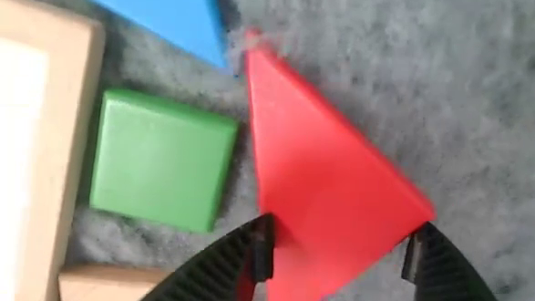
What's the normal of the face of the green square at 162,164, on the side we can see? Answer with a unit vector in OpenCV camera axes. x=-0.05, y=0.35, z=-0.94
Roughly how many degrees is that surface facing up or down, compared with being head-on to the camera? 23° down
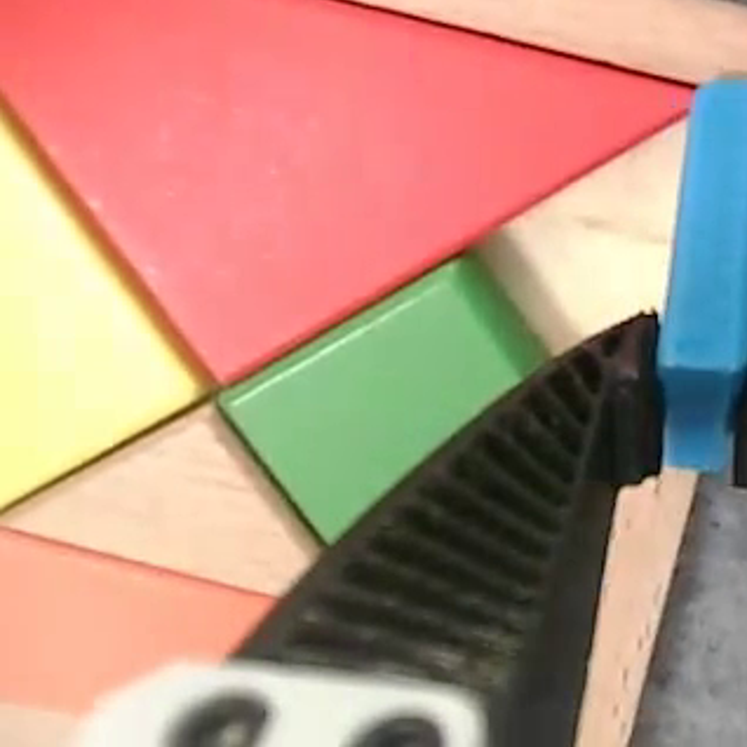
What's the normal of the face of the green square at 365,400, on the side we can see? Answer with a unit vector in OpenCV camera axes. x=-0.28, y=0.43, z=-0.86
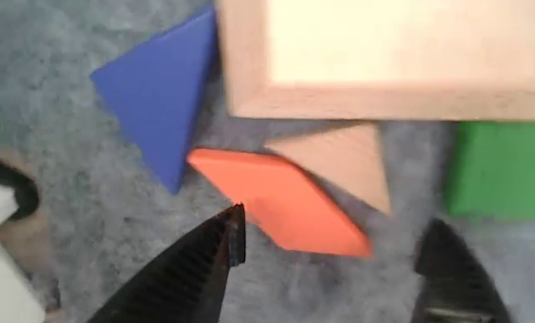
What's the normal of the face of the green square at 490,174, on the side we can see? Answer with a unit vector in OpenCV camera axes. x=-0.04, y=0.48, z=-0.88
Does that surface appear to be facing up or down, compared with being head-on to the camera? down
